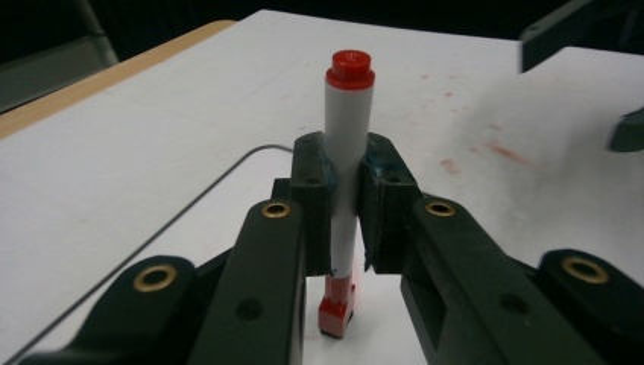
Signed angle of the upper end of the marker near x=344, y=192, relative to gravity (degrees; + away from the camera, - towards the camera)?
13
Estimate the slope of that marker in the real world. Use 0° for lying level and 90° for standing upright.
76°
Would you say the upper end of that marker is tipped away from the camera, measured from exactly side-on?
no
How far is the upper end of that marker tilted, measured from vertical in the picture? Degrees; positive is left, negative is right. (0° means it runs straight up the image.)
-3
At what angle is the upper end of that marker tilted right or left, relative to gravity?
2° right
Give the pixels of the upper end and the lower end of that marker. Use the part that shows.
x=350, y=50 and x=337, y=337
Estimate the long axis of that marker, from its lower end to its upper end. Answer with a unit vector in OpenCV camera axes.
x=0.01, y=-0.87, z=-0.50
